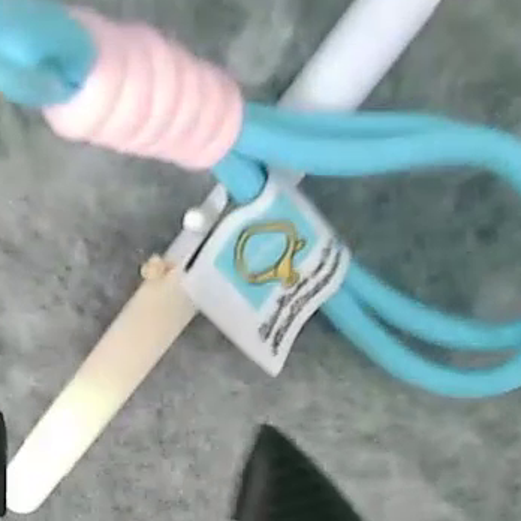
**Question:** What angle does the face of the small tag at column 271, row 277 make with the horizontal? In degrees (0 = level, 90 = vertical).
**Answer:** 18 degrees

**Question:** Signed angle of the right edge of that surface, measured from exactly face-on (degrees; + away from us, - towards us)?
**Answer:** 34

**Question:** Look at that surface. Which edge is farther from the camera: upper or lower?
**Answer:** the lower edge

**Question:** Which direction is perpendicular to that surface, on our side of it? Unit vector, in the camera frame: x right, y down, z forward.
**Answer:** (0.52, 0.26, -0.81)

